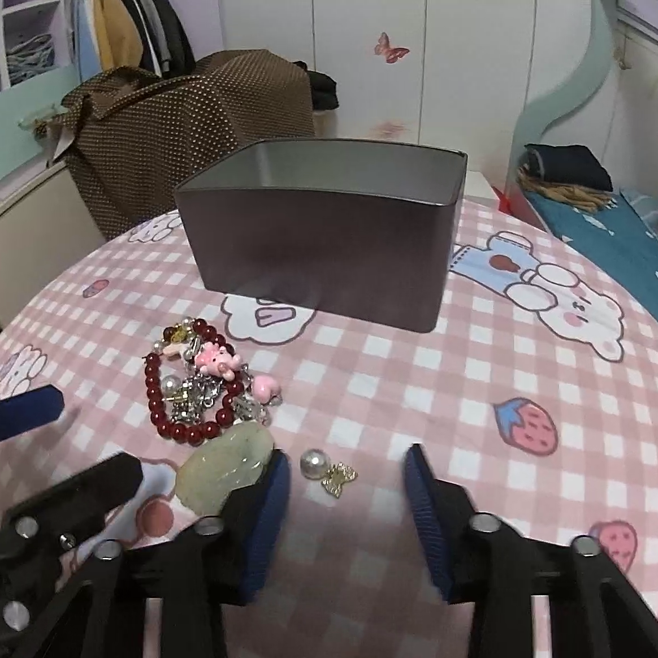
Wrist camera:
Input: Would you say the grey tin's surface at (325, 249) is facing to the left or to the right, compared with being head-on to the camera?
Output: To the left
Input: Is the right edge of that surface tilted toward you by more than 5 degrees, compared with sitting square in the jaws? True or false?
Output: True
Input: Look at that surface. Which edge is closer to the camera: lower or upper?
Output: The upper edge
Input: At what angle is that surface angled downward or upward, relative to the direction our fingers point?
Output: Downward by 39 degrees
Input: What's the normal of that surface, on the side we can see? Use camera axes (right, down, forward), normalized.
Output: (-0.37, 0.67, -0.64)
